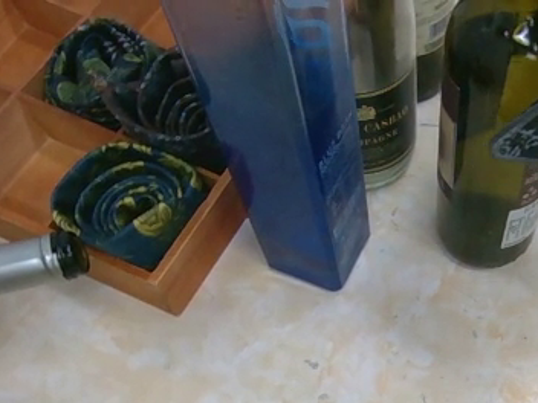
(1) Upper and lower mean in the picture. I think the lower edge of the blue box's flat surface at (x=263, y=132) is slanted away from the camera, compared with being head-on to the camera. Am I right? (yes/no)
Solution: yes
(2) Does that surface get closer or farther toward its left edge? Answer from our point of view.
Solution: farther
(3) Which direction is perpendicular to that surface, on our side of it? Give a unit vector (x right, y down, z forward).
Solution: [-0.40, 0.79, -0.46]
